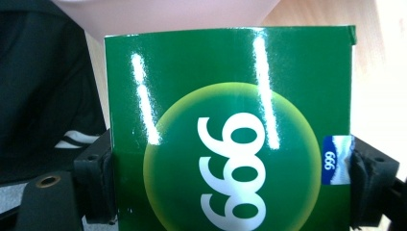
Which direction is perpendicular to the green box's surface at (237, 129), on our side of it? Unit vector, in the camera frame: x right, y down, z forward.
[-0.02, 0.11, -0.99]
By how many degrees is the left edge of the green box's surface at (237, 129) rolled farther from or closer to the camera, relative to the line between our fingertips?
2 degrees farther from the camera
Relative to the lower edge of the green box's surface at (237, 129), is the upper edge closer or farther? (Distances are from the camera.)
closer
